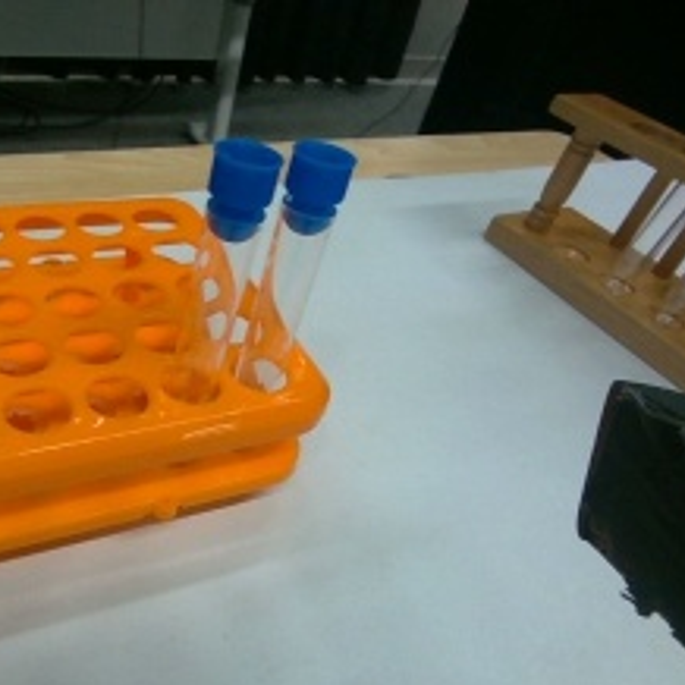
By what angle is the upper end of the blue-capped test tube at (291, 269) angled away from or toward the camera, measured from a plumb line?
1 degree away
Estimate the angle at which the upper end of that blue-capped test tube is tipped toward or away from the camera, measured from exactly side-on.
31 degrees toward
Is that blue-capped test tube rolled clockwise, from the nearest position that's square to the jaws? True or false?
true
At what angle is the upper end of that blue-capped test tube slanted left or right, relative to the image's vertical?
17 degrees right
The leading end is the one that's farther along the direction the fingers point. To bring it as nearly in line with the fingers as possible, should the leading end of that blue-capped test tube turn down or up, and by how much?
turn it 66 degrees up
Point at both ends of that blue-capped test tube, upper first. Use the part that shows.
(329, 143) and (255, 387)
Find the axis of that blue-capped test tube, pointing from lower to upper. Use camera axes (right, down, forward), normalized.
[0.29, -0.77, -0.57]
